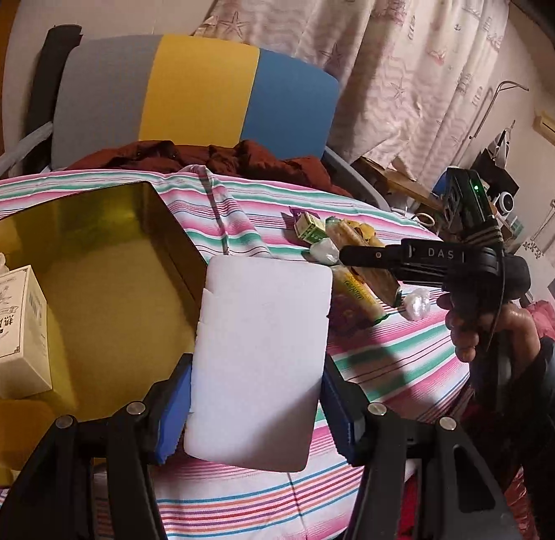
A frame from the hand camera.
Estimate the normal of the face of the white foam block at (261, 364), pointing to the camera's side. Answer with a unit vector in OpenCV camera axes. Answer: [0.04, -0.30, -0.95]
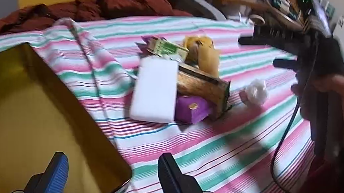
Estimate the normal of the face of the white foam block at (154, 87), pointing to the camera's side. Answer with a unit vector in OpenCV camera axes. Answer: [0.11, -0.50, -0.86]
